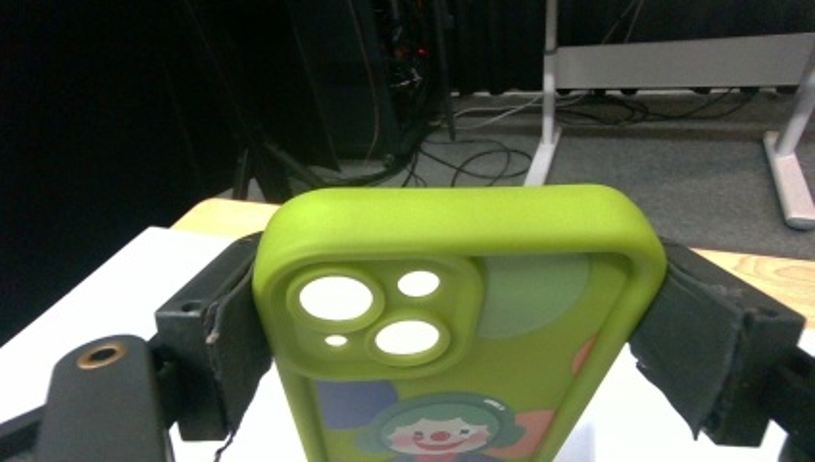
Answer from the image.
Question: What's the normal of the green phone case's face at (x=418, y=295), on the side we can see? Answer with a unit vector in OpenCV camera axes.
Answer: [0.07, 0.61, -0.79]

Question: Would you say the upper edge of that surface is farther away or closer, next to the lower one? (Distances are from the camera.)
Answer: closer

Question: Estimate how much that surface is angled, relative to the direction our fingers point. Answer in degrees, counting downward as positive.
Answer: 20

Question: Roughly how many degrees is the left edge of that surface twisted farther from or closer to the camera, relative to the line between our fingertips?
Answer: 4 degrees closer

